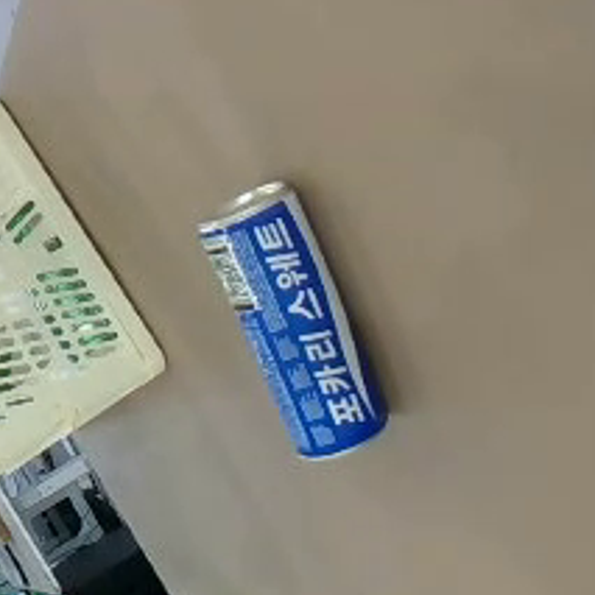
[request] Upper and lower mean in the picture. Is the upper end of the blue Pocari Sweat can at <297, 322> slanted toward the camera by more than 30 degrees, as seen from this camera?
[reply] no
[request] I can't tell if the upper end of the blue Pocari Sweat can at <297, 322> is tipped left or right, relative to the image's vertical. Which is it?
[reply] left
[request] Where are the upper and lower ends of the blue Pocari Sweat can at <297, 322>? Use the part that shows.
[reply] <240, 195> and <349, 450>
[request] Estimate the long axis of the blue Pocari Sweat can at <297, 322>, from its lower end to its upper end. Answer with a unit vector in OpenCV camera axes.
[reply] [-0.38, -0.90, -0.23]
